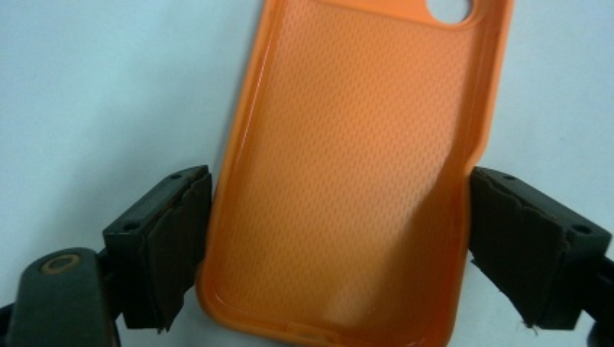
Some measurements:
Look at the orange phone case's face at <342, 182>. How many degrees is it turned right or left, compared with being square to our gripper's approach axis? 0°
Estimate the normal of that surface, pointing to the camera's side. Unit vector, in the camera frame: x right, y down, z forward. [0.00, -0.13, -0.99]
